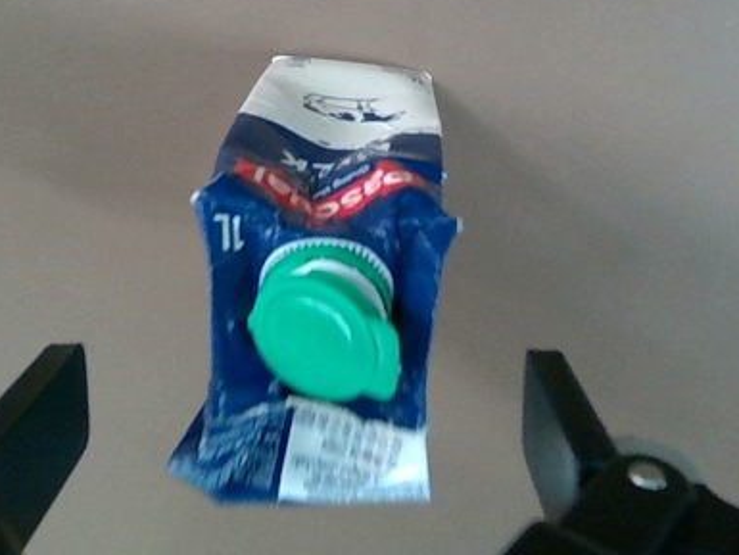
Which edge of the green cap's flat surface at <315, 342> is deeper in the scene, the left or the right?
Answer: Left.
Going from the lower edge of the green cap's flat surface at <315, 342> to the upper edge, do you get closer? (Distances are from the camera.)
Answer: Yes.
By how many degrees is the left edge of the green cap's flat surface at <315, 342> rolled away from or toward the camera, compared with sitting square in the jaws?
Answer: Away by 17 degrees.
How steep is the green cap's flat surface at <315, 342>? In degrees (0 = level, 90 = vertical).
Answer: 15 degrees.
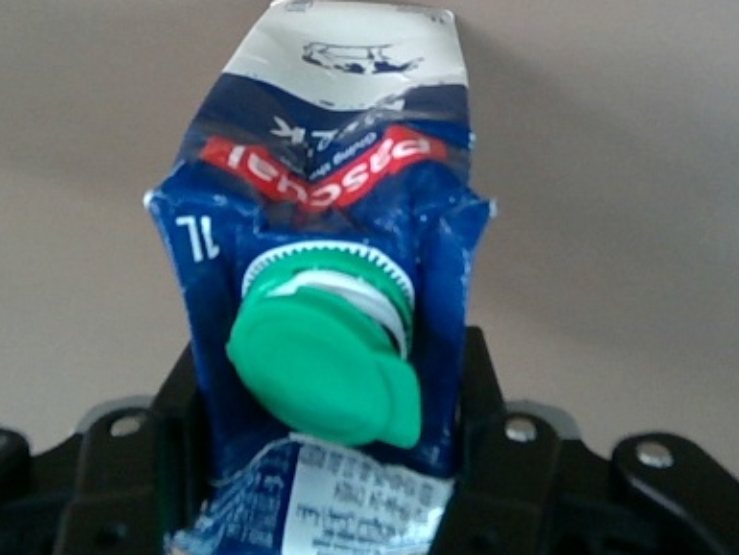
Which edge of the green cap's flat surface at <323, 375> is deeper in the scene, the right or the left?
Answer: Left.
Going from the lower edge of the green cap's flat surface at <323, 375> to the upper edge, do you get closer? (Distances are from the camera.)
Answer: Yes.
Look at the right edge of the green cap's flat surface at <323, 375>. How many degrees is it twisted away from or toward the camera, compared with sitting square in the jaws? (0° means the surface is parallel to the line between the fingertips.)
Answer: Toward by 10 degrees.
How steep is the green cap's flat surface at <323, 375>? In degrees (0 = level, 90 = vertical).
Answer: 9 degrees.
